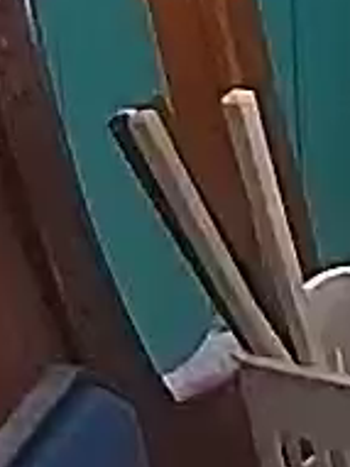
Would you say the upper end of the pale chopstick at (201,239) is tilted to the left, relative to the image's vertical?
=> yep
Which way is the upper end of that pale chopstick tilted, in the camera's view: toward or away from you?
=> toward
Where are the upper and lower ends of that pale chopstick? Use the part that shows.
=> (130,107) and (276,368)
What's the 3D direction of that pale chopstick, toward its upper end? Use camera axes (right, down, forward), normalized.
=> x=-0.45, y=-0.80, z=-0.39
